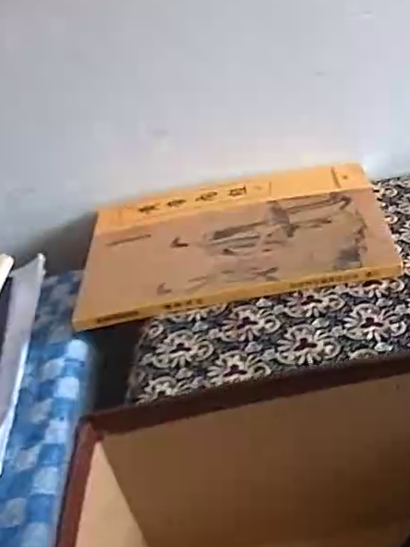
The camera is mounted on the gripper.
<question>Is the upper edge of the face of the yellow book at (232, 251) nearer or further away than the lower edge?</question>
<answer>Further away.</answer>
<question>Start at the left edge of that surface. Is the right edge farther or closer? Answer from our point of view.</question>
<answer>Closer.</answer>
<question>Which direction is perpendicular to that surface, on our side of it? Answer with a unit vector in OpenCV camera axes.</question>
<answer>[-0.21, -0.80, -0.57]</answer>
